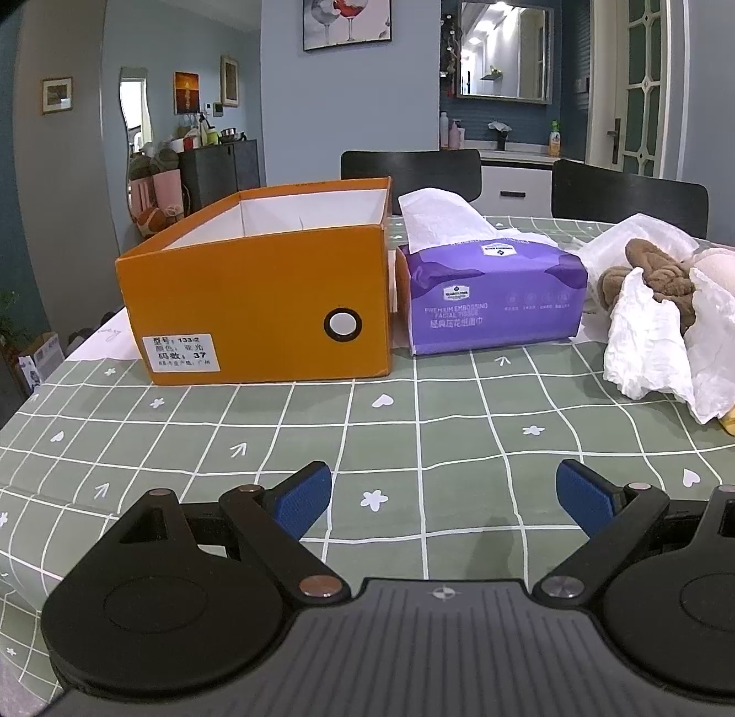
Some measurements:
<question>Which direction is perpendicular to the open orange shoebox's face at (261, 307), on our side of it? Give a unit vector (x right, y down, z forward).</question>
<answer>[-0.05, 0.54, -0.84]</answer>
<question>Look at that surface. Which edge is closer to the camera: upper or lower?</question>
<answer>The upper edge</answer>
